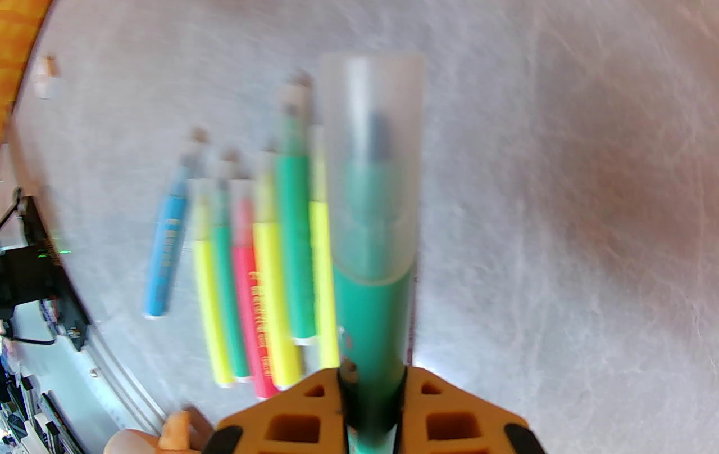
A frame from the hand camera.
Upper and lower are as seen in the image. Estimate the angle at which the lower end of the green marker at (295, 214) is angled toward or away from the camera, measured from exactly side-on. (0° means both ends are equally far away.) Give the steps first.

Ends: lower (303, 345); upper (292, 83)
Axis, upper to lower (right, down, forward): [0.05, 1.00, 0.01]
Result: 2° toward

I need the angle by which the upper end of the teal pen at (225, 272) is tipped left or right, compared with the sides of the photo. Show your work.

Ends: upper (220, 160); lower (240, 381)
Result: 5° left

